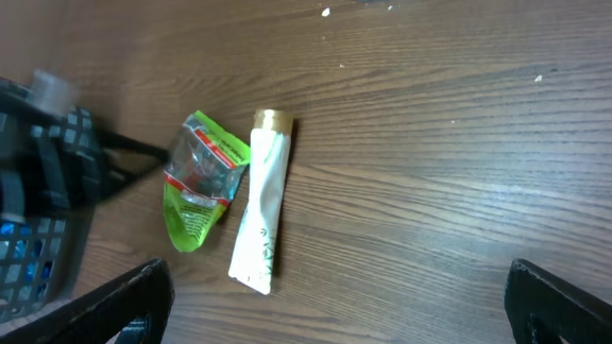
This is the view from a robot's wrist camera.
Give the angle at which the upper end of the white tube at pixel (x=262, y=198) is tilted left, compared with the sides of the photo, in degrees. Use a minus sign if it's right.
-7

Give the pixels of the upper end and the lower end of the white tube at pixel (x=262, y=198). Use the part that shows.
(x=274, y=110) and (x=250, y=293)

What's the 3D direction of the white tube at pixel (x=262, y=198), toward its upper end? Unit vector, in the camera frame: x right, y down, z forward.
(0.12, -0.99, 0.00)

